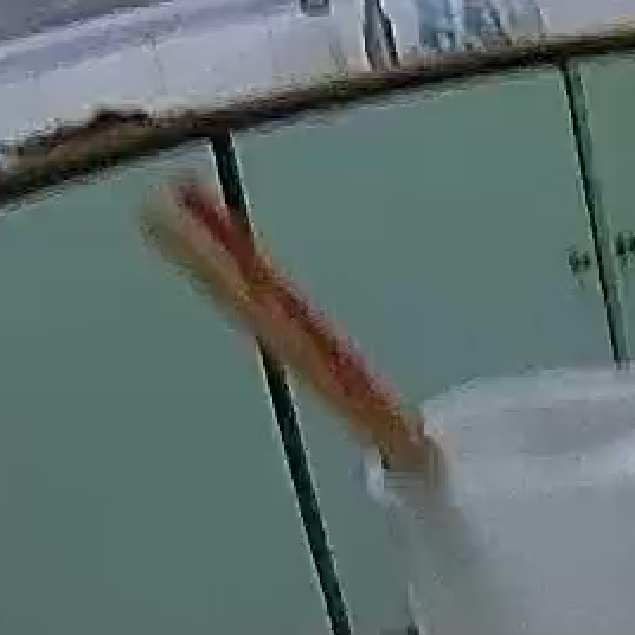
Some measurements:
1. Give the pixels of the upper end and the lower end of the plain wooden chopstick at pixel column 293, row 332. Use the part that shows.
column 158, row 193 and column 427, row 474
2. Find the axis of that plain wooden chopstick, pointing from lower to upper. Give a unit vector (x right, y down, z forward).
x=-0.63, y=-0.69, z=-0.35
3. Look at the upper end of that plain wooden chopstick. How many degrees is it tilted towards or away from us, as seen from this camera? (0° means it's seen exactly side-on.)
21 deg towards us
